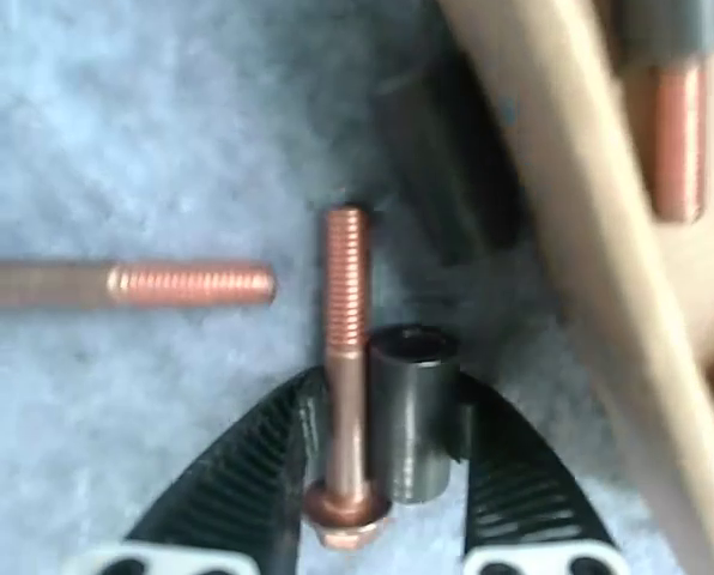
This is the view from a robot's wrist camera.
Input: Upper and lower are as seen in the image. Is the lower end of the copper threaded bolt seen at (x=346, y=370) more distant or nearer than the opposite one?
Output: more distant
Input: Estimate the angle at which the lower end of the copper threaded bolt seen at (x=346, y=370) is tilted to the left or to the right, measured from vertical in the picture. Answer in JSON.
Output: {"direction": "none", "degrees": 0}
